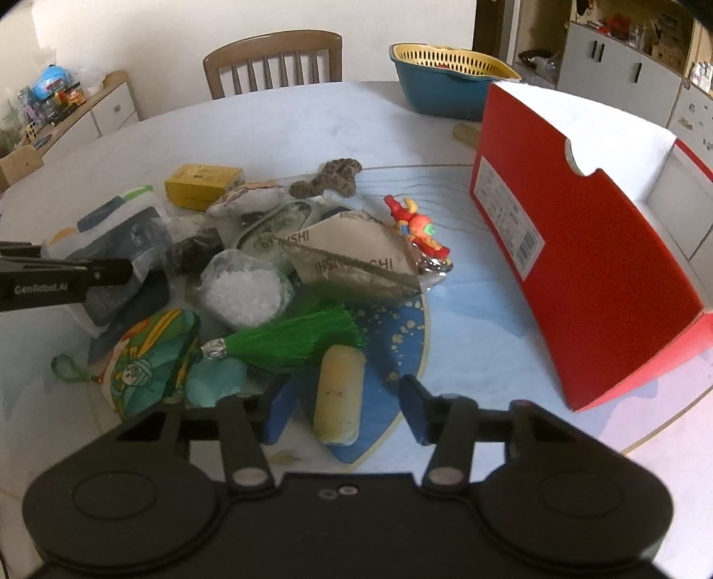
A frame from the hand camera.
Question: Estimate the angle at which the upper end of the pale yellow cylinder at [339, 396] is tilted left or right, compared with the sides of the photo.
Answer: 6 deg right

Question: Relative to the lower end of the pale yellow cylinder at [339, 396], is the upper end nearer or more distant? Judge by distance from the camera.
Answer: more distant

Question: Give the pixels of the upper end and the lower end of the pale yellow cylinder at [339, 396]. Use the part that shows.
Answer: [344, 345] and [333, 446]

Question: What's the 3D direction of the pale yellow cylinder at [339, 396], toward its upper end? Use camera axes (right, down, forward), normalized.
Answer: (0.07, -0.75, 0.66)

